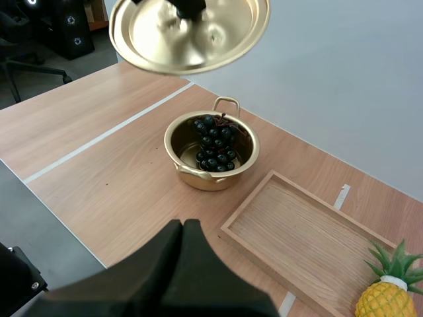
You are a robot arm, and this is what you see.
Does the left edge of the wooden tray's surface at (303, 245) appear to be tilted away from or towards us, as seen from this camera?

Towards us

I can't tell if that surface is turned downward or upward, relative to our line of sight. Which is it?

Upward

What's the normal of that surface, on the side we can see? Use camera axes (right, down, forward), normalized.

x=0.09, y=-0.67, z=-0.73

